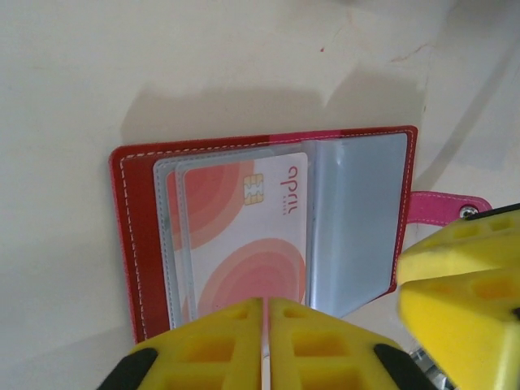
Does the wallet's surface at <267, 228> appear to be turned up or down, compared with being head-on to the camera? down
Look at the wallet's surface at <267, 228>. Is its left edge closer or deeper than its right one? closer
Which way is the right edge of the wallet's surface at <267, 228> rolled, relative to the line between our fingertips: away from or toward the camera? away
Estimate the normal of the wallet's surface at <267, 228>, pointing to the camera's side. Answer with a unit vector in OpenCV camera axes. [0.56, 0.22, -0.80]
